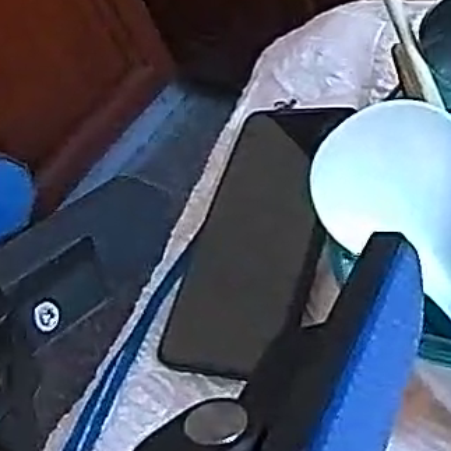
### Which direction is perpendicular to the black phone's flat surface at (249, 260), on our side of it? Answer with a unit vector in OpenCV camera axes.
(-0.50, -0.53, -0.68)

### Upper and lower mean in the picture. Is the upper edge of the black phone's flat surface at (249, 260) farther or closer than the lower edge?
Farther

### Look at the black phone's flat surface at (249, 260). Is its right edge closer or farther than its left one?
Closer

